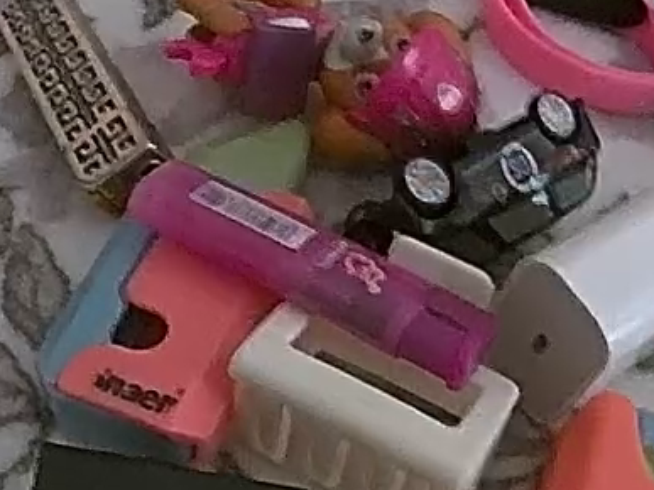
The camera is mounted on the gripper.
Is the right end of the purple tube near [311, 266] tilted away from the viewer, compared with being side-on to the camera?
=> Nope
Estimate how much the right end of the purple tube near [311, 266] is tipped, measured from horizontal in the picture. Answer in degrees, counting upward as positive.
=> -27
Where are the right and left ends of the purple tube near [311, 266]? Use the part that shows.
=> [482, 358] and [137, 181]
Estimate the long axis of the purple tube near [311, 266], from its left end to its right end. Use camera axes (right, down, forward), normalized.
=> (0.85, 0.42, -0.31)
